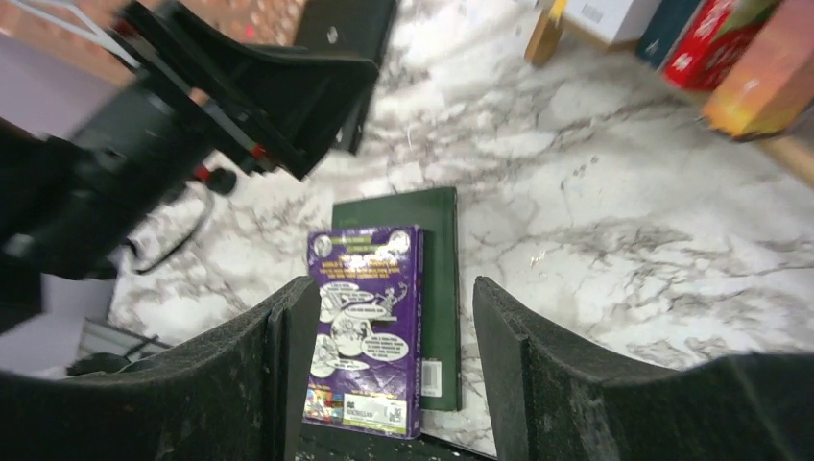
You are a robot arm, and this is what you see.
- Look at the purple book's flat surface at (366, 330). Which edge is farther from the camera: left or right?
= left
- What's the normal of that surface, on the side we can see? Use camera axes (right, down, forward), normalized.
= (-0.43, -0.19, -0.88)
